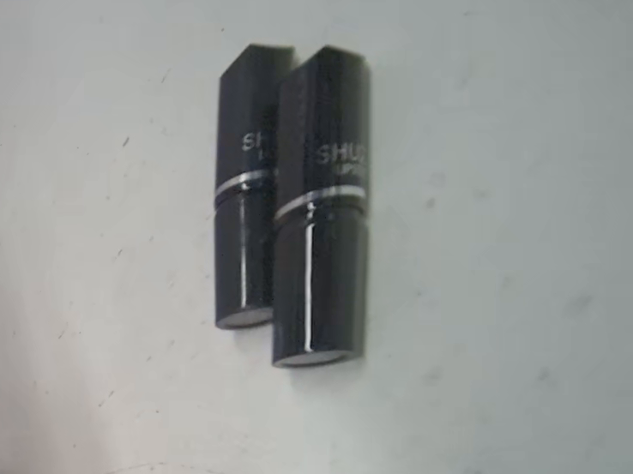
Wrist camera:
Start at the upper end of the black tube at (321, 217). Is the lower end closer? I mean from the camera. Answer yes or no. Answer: Yes.
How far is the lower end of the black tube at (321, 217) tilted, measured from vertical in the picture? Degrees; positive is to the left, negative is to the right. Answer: 0
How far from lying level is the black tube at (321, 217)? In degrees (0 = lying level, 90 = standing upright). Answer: 6 degrees.
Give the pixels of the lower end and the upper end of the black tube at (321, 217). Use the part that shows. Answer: (321, 364) and (322, 49)
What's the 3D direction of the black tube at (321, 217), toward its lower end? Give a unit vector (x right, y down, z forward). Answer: x=0.12, y=0.97, z=-0.22
